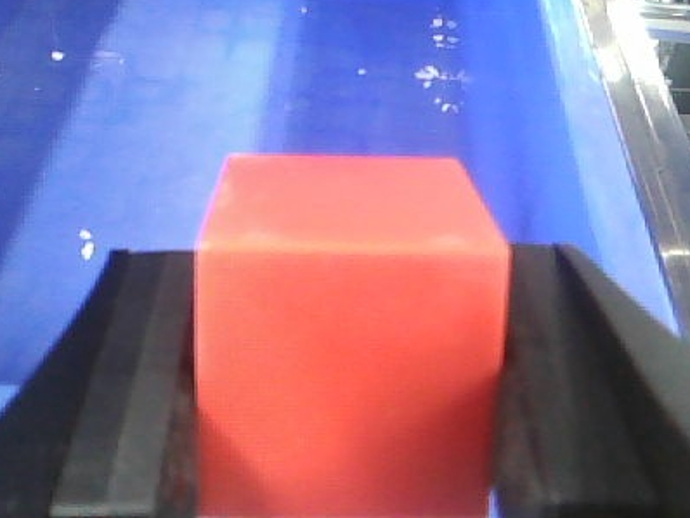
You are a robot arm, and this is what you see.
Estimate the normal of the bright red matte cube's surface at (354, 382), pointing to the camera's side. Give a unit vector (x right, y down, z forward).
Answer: (0.05, 0.50, -0.86)
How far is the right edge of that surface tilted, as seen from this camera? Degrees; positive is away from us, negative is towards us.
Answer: 4
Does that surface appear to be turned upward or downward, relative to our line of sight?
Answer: Downward
